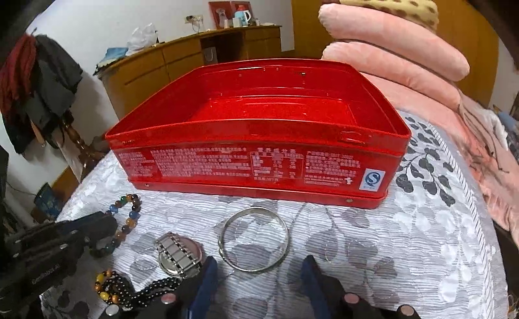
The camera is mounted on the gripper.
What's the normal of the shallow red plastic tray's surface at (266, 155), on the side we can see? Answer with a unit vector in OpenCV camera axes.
x=-0.18, y=0.61, z=-0.77
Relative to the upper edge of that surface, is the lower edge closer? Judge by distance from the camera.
no
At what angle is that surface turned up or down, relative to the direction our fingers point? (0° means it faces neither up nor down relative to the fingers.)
39° down
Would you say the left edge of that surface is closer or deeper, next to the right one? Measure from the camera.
deeper
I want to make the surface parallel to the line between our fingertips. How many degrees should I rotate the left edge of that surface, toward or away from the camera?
turn it 10° toward the camera
